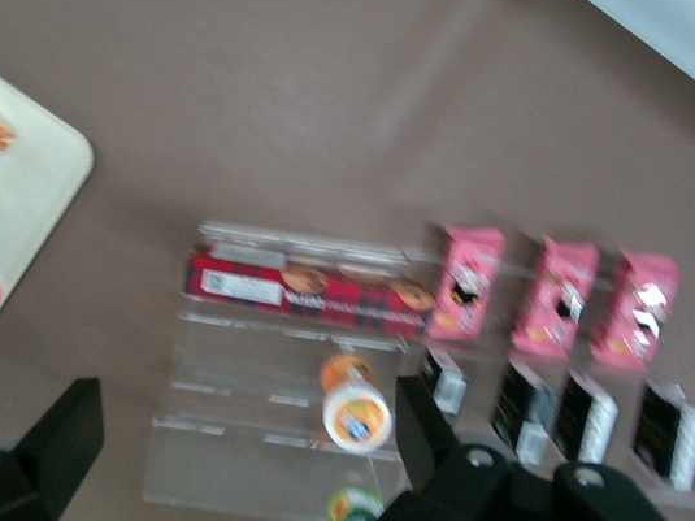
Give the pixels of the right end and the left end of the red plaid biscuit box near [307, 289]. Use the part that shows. [432, 314] and [186, 264]
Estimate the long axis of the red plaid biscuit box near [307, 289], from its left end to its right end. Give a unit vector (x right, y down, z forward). [0.97, 0.19, 0.14]
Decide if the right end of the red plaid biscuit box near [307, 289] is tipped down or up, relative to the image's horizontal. Down.
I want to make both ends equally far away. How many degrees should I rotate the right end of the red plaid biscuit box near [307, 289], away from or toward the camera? Turn it toward the camera by 5°.
